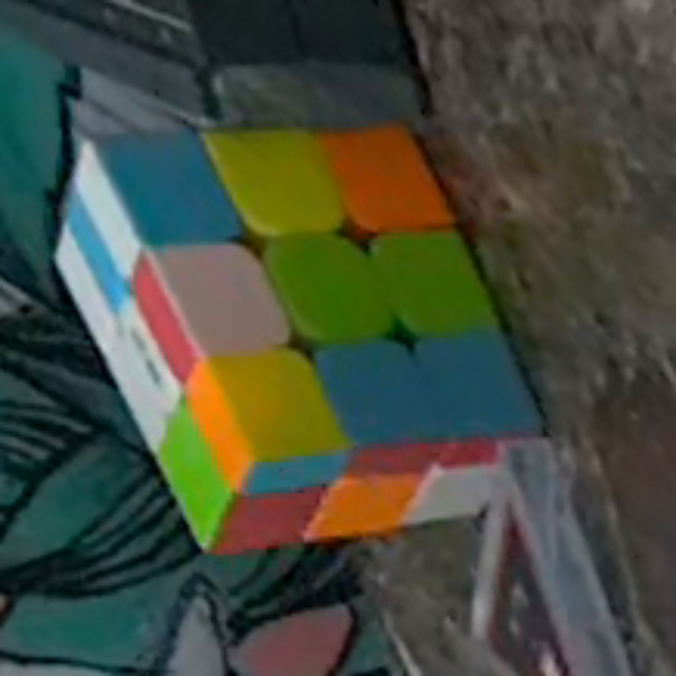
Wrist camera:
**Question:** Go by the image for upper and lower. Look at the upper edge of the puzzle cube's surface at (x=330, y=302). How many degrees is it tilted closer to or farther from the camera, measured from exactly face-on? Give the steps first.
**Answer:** Normal (right, down, forward): x=0.16, y=-0.31, z=-0.94
Result: 19 deg farther

